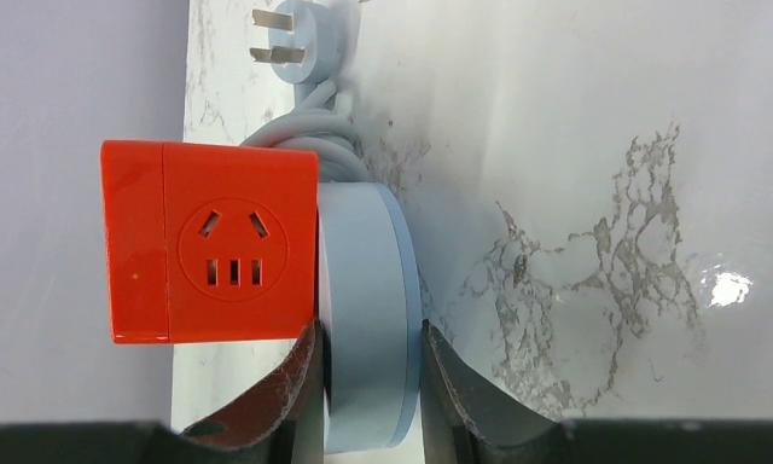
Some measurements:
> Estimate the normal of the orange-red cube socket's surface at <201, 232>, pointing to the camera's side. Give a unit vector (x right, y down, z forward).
[0.32, 0.13, -0.94]
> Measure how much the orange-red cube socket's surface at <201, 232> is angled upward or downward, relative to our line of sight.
8° downward.
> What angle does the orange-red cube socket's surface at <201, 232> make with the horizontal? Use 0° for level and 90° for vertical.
71°.
